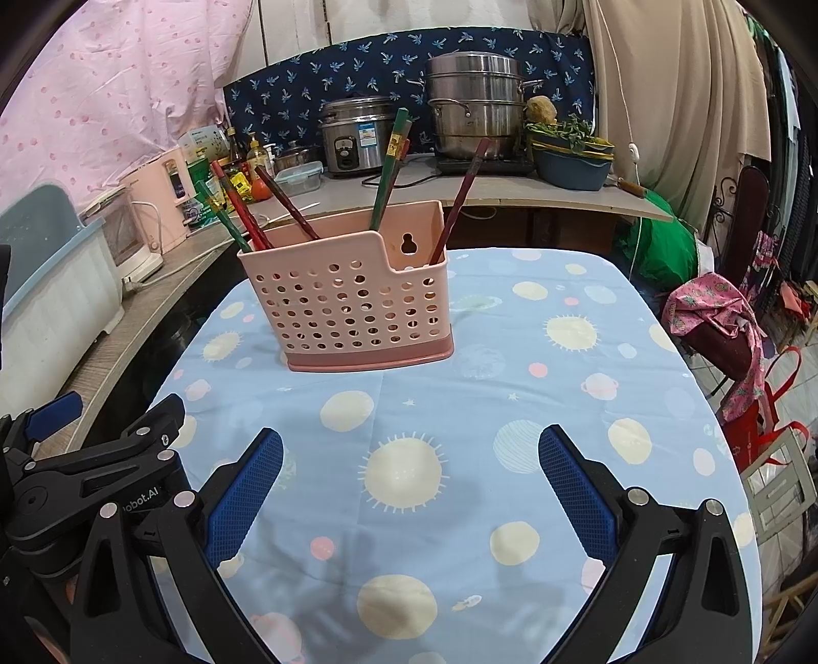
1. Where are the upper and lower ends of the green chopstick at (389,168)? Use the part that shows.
(405,107) and (374,230)
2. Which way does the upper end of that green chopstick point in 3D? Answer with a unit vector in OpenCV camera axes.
[0.24, -0.75, -0.61]
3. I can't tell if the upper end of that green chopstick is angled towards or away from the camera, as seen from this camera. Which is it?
towards
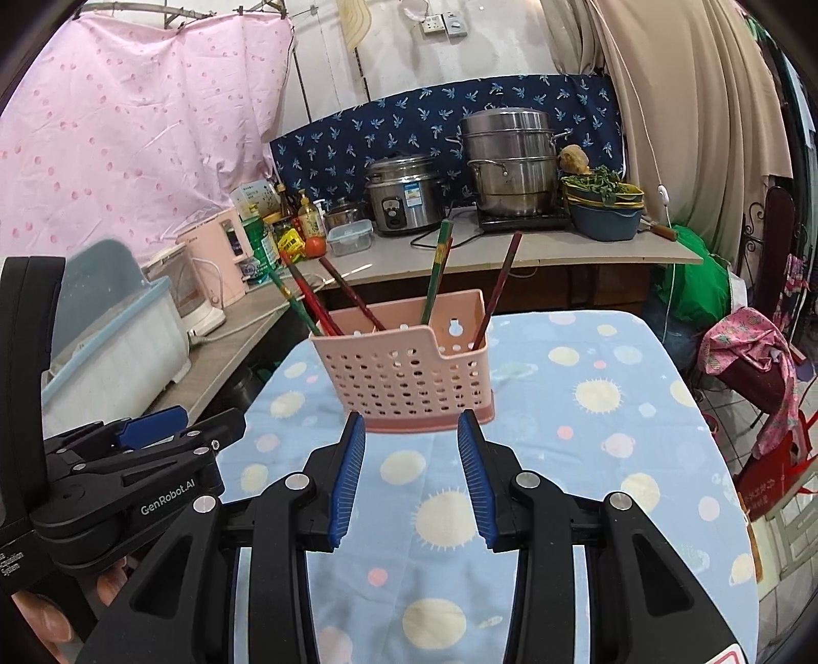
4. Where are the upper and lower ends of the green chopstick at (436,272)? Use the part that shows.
(447,219) and (425,325)
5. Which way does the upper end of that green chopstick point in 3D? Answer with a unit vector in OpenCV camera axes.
[0.16, -0.83, -0.53]
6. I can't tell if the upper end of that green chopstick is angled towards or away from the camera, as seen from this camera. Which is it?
towards
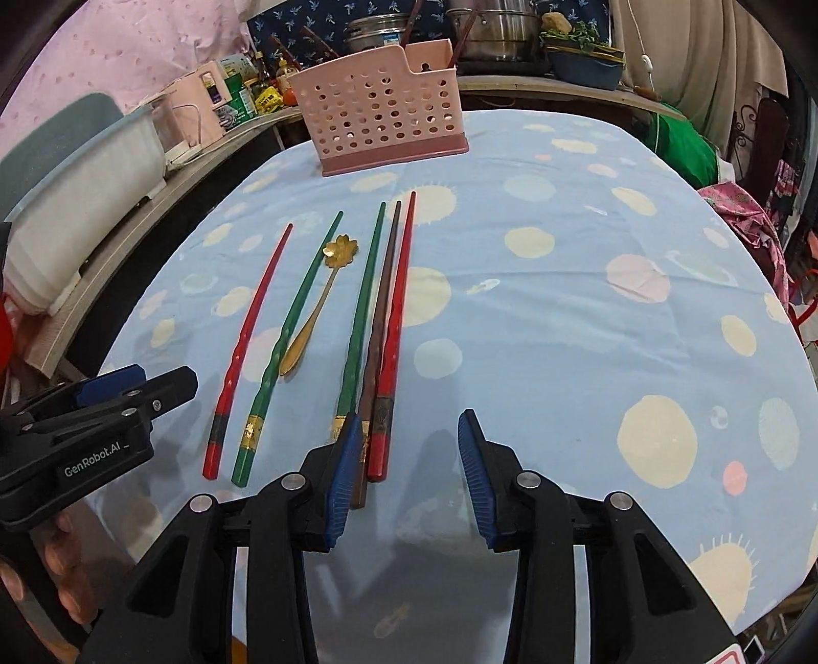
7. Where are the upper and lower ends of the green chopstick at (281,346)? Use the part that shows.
(341,211) and (238,486)
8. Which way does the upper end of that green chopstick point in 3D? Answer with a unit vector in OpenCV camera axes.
[0.10, -0.78, 0.62]
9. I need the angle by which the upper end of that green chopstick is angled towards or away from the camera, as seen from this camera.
away by 38°
